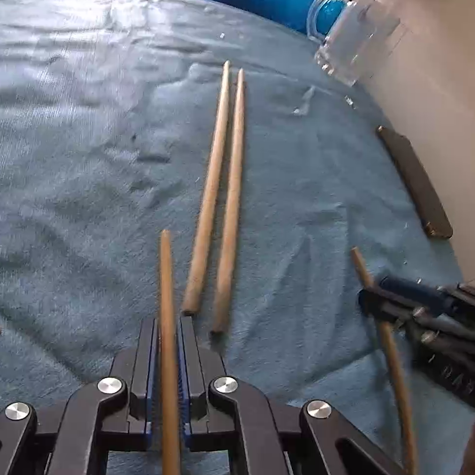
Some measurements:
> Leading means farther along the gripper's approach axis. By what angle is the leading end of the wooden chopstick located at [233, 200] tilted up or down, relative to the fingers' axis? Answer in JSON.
{"direction": "up", "degrees": 47}
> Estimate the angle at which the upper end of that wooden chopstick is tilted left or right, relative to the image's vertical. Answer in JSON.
{"direction": "right", "degrees": 5}
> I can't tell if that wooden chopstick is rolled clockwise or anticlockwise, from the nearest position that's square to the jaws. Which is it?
clockwise
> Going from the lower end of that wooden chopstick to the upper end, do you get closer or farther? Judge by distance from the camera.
farther
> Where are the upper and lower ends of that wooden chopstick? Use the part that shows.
[240, 68] and [217, 332]
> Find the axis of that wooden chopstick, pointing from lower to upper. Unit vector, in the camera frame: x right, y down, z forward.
[0.08, -0.85, 0.53]
